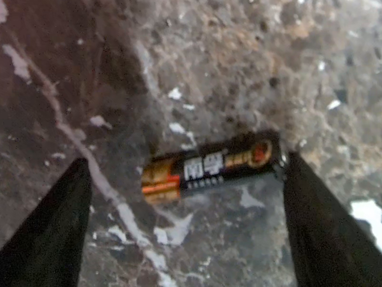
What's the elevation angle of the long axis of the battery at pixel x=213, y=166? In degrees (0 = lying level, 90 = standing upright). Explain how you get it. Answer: Ends: right x=283, y=148; left x=141, y=185
Axis, left to right (right, down, forward): (0.91, -0.23, -0.36)
Up: (-0.12, 0.76, -0.64)
Result: 3 deg
